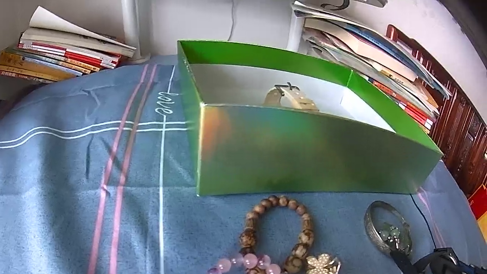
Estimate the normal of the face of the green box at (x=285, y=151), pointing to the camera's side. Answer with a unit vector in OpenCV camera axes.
(0.25, 0.58, -0.78)
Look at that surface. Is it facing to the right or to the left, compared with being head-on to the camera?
to the right
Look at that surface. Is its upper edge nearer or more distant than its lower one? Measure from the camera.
nearer
